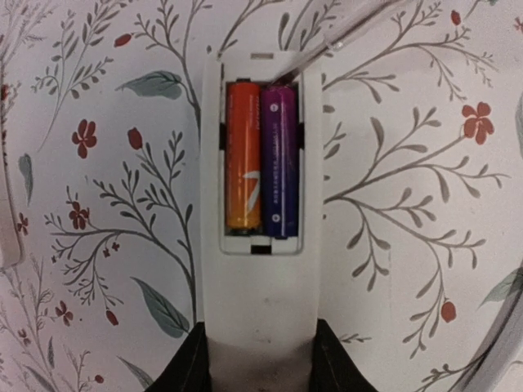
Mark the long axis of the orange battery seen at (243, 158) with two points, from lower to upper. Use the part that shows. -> (243, 234) and (244, 82)
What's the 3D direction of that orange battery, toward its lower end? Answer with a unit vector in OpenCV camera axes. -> x=0.00, y=1.00, z=0.05
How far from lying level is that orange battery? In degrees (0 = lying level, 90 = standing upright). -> 0°
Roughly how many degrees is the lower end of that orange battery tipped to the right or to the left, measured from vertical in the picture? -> 0°
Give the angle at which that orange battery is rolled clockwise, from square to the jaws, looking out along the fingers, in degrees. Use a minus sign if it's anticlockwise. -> 0
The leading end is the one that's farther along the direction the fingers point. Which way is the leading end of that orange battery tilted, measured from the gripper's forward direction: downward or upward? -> Up
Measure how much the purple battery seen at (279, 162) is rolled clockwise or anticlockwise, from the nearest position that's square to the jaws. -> 0°
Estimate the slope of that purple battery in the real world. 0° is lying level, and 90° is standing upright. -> 0°
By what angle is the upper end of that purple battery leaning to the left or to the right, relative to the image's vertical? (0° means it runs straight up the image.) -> Left by 1°
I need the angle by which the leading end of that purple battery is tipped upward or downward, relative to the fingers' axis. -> Up by 67°
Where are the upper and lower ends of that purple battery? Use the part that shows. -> (278, 86) and (280, 238)
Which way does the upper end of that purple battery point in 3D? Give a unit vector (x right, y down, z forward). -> x=-0.01, y=-1.00, z=-0.05
